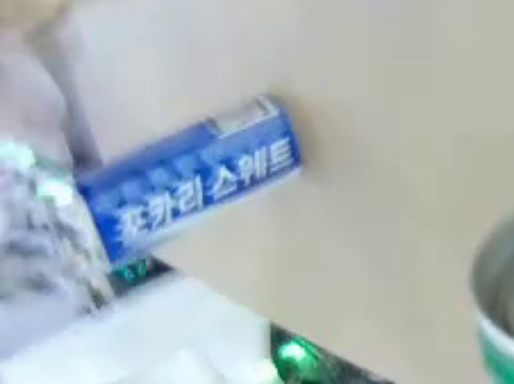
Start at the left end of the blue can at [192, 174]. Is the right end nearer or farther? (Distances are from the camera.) Farther.
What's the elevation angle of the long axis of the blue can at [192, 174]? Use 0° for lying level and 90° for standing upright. 85°.
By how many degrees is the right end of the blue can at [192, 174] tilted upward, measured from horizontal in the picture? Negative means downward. 28
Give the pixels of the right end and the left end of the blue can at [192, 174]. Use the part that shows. [291, 123] and [94, 227]
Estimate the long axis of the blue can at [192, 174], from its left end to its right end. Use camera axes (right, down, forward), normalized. x=0.82, y=-0.43, z=0.37
